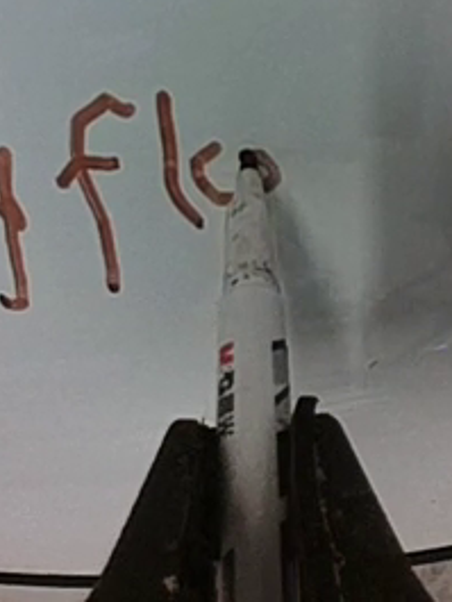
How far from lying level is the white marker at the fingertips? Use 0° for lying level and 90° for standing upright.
31°.
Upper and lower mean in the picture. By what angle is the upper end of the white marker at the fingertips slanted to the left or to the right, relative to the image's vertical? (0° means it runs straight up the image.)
1° left.
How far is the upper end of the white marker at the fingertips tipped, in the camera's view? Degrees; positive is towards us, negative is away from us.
-54
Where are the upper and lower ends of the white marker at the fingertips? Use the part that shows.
<249, 151> and <253, 601>
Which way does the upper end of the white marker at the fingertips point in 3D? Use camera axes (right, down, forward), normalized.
(0.02, -0.59, 0.81)
